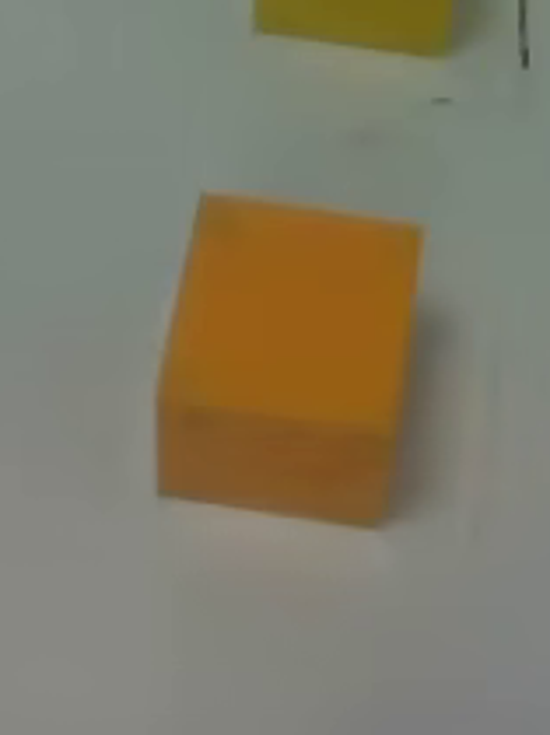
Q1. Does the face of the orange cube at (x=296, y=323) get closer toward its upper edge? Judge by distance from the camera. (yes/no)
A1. No.

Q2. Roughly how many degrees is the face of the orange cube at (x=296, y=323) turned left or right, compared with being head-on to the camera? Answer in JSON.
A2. {"direction": "right", "degrees": 1}

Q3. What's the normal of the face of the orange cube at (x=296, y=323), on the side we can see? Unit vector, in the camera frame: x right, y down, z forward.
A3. (0.01, -0.42, -0.91)

